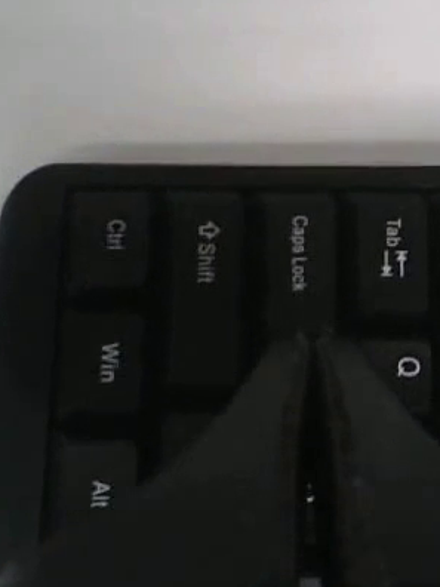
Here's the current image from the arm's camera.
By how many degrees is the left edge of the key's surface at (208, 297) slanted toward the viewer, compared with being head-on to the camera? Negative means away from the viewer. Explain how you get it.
Normal (right, down, forward): (-0.09, -0.10, -0.99)
Result: -6
